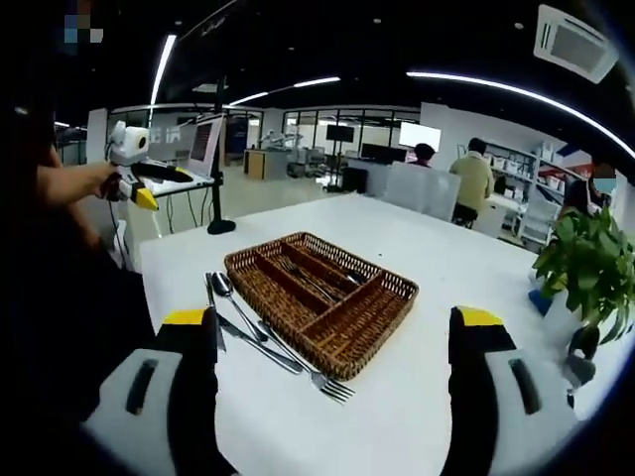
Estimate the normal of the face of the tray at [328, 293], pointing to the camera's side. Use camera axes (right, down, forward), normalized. x=0.07, y=-0.89, z=-0.44
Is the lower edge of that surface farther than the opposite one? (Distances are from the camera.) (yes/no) No.
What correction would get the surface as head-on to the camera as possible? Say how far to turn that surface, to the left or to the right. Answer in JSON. {"turn": "left", "degrees": 8}
